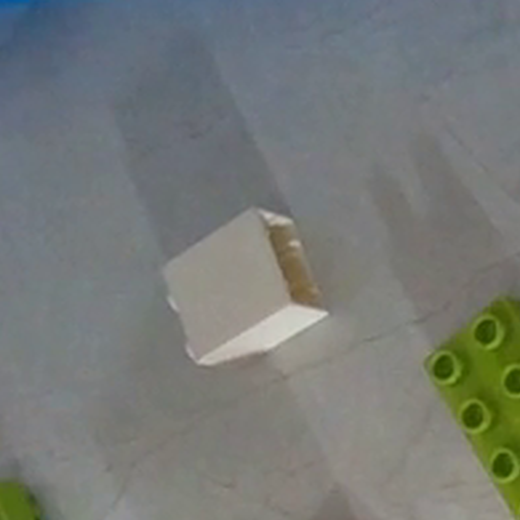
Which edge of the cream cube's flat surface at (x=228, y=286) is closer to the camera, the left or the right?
The right edge.
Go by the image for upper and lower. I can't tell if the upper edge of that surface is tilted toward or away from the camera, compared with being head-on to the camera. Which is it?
Away from the camera.
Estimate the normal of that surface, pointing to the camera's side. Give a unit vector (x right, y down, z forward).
x=-0.68, y=-0.16, z=-0.72
